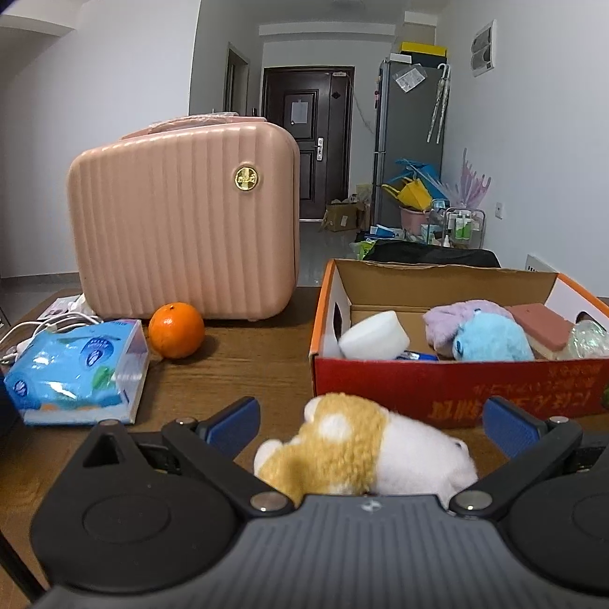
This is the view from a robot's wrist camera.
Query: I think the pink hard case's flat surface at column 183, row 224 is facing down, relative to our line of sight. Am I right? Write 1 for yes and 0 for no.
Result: 1
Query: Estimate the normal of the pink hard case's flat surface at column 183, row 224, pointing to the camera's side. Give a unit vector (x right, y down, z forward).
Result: [-0.05, 0.41, -0.91]
